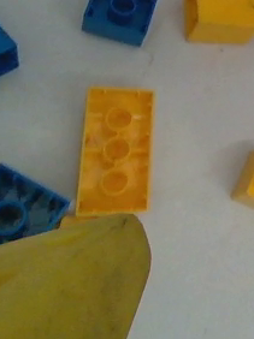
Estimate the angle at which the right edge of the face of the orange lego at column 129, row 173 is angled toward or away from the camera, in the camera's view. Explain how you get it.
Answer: Normal (right, down, forward): (0.06, -0.19, -0.98)
Result: 4 degrees away from the camera.
